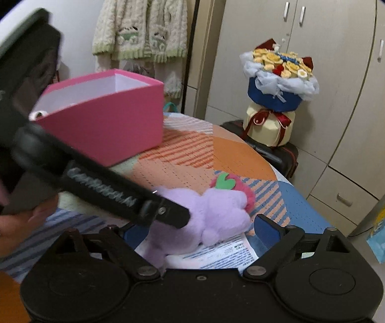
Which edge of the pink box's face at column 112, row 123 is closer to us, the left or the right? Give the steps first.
Normal (right, down, forward): [0.70, 0.48, -0.52]
Result: the left edge
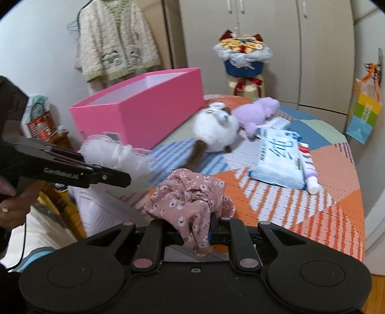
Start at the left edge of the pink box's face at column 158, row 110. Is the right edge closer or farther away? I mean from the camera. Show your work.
Normal (right, down, forward): [0.87, 0.19, -0.46]
Result: farther away
